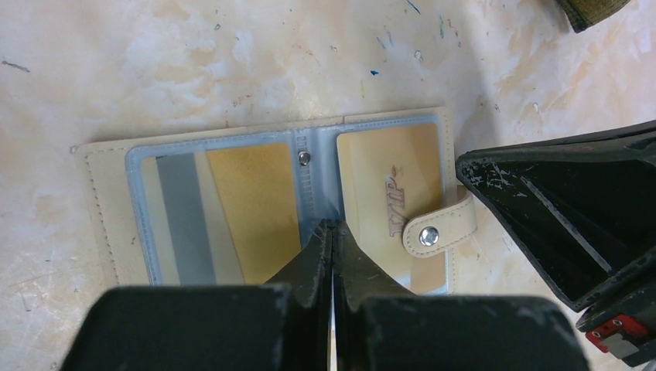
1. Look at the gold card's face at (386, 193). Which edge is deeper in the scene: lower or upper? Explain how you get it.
Normal (right, down, forward): x=0.35, y=0.10, z=-0.93
Result: lower
